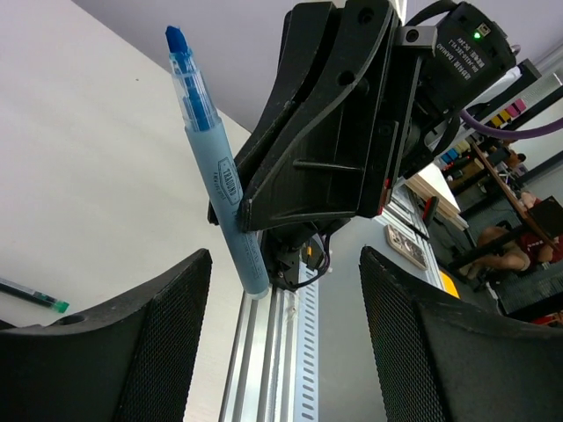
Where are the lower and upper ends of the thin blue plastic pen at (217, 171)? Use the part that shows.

(259, 298) and (171, 26)

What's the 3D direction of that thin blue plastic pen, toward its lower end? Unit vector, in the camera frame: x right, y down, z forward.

x=0.17, y=0.79, z=0.60

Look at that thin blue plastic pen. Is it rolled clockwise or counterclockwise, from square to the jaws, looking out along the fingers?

CCW

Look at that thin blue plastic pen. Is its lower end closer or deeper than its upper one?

Deeper

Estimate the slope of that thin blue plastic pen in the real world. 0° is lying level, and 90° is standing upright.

42°

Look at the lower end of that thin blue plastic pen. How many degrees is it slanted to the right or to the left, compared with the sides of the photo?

Right by 18°

